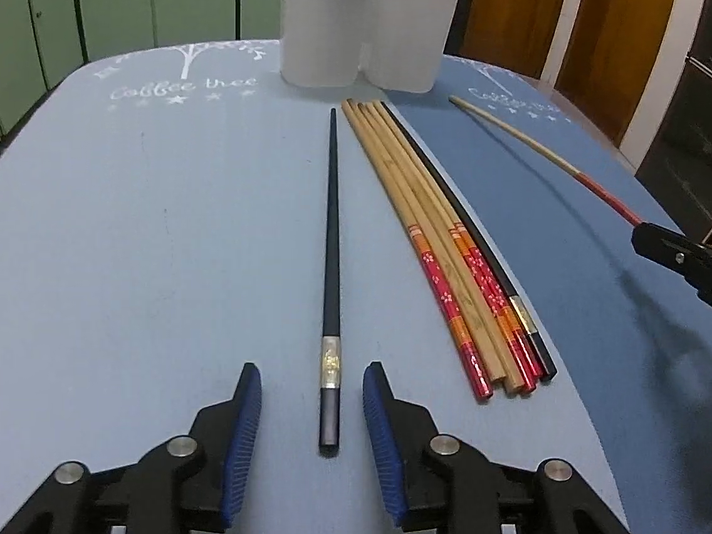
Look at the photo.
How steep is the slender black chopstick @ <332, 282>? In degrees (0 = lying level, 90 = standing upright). 1 degree
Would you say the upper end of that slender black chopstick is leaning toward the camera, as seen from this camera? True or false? False
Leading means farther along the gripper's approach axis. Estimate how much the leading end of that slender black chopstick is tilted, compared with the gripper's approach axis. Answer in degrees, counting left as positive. -3
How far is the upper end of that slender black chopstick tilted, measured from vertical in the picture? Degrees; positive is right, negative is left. 1
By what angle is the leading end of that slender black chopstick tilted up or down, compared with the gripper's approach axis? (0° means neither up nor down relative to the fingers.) 33 degrees up
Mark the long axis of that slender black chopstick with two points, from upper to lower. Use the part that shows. <332, 108> and <328, 455>
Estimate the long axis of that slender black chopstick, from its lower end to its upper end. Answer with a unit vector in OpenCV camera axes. (-0.03, -0.74, 0.67)
